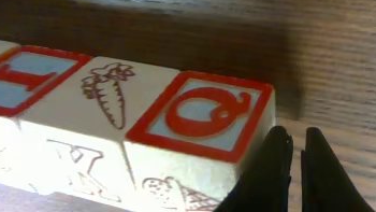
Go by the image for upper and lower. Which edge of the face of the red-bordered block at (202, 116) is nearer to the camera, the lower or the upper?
lower
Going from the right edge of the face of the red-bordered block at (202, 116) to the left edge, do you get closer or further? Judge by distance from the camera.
further
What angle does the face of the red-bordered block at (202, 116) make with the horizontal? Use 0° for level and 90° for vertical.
86 deg
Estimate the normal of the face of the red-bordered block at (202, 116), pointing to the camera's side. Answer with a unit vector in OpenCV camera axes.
[-0.16, -0.70, -0.70]
